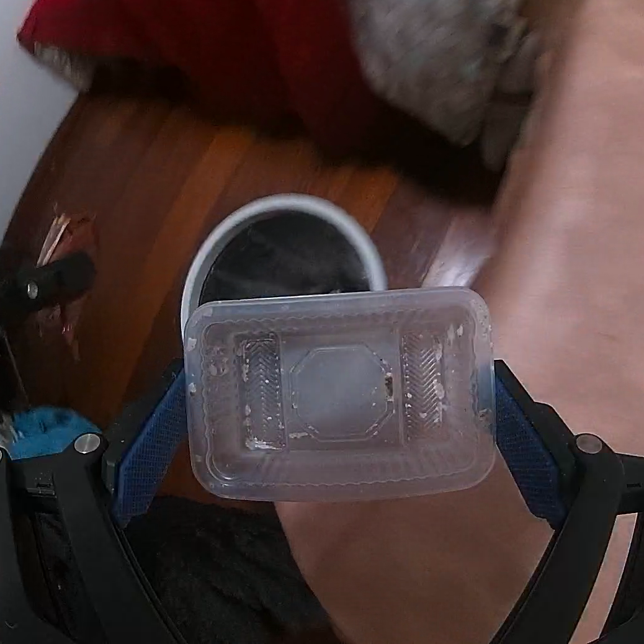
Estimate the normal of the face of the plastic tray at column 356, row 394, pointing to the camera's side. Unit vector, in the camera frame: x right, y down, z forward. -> [-0.12, -0.05, -0.99]
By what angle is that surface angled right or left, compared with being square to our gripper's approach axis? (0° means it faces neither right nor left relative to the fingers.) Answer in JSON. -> {"direction": "left", "degrees": 5}
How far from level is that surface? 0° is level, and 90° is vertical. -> 15°.
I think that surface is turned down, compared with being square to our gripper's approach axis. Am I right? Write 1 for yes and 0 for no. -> 0
